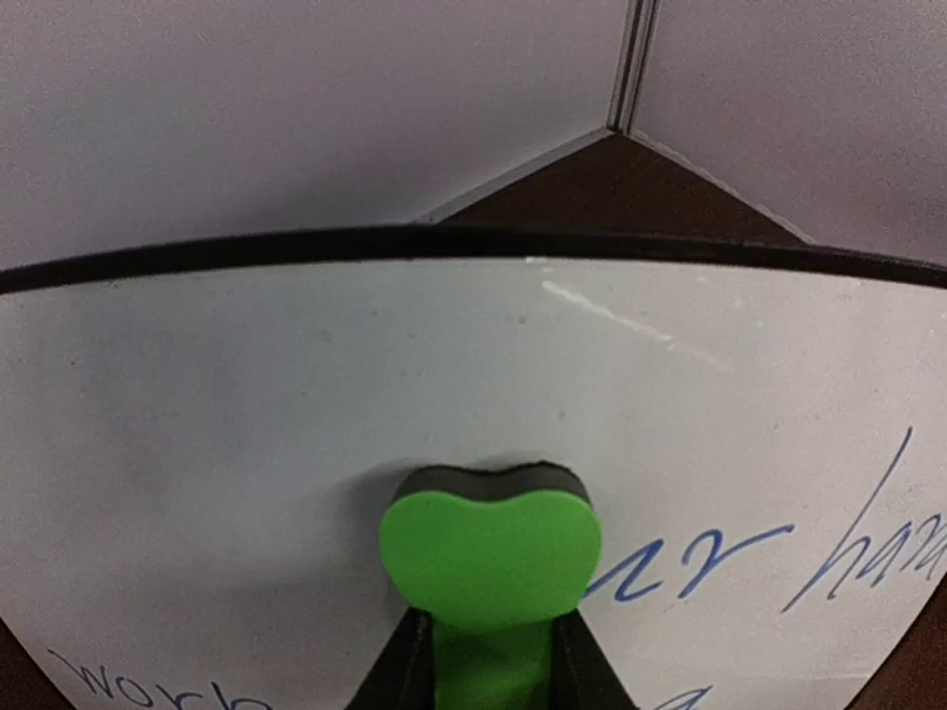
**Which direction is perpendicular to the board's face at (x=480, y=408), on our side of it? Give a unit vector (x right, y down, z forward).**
[0.05, 0.34, -0.94]

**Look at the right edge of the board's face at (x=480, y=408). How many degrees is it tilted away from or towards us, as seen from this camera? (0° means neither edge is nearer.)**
Away from us by 4°

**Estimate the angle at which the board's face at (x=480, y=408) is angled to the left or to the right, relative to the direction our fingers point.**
To the right by 5°

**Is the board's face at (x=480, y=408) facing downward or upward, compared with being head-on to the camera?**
Downward

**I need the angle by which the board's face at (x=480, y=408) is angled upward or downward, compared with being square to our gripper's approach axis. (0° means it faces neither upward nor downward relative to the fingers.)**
Upward by 3°

